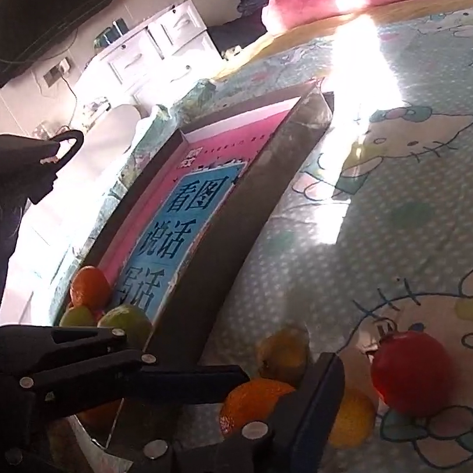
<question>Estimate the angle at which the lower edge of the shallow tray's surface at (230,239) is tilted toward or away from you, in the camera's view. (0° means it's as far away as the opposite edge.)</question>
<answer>2 degrees away.</answer>
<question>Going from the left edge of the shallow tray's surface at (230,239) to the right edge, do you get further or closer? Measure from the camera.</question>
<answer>Further.</answer>
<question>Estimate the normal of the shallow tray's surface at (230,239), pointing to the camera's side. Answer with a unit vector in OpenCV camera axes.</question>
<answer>x=0.64, y=0.03, z=-0.77</answer>
